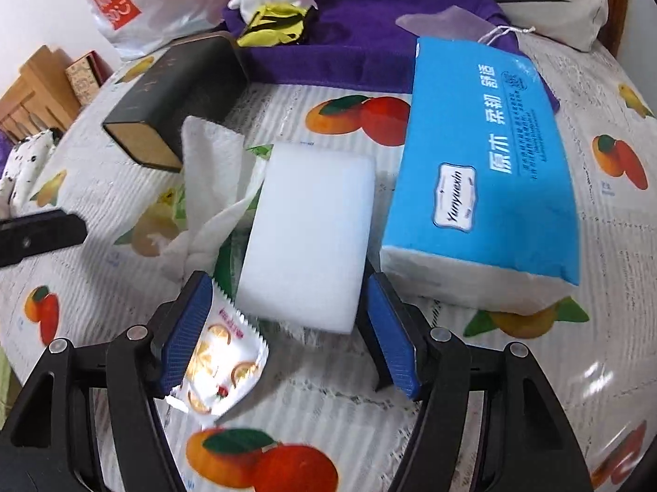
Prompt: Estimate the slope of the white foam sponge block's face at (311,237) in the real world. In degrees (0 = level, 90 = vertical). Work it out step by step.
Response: Normal (right, down, forward): x=0.03, y=-0.15, z=-0.99
Up: x=-0.14, y=-0.38, z=-0.91
Result: 17°

